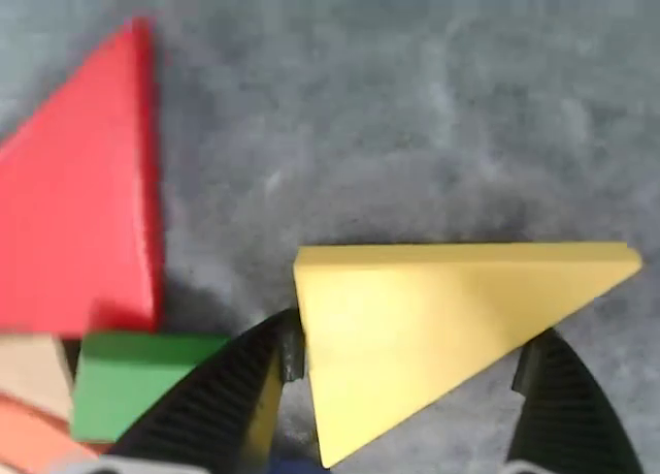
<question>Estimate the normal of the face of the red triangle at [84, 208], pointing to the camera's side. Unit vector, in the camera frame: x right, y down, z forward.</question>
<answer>x=-0.02, y=0.52, z=-0.85</answer>
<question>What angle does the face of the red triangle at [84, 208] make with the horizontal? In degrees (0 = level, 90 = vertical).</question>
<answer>0°</answer>
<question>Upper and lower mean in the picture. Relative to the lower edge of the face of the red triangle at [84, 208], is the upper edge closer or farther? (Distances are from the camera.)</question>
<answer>closer</answer>
